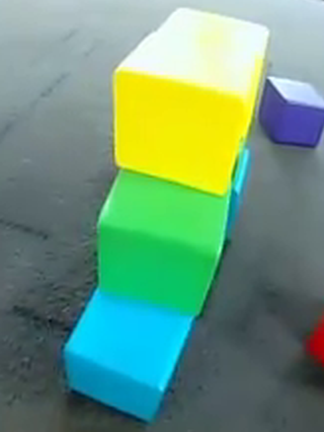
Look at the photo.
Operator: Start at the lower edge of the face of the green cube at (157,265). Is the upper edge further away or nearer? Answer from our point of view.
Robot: nearer
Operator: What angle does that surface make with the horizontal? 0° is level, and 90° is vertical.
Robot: 84 degrees
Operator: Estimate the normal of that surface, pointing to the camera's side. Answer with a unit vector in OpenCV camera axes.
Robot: x=-0.18, y=0.62, z=-0.77
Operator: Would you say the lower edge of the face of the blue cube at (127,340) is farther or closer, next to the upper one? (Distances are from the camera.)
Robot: closer
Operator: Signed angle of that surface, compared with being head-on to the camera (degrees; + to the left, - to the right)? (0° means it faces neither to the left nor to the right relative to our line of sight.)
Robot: -2
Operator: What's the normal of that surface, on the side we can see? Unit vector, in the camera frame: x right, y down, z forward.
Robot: x=0.10, y=-0.62, z=-0.78
